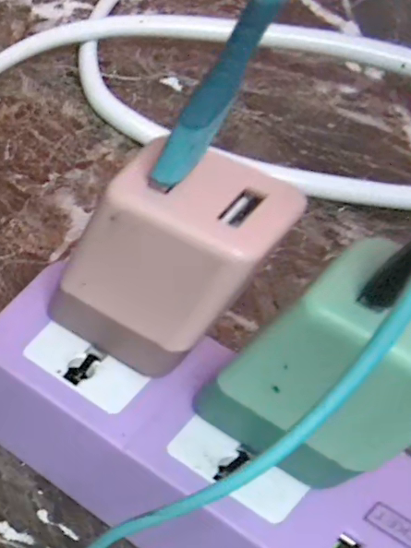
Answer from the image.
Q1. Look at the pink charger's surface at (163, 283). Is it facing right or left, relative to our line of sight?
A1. left

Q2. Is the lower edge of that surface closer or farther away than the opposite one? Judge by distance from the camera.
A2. farther away

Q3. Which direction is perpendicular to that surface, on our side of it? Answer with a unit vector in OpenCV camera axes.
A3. (-0.38, 0.54, -0.75)

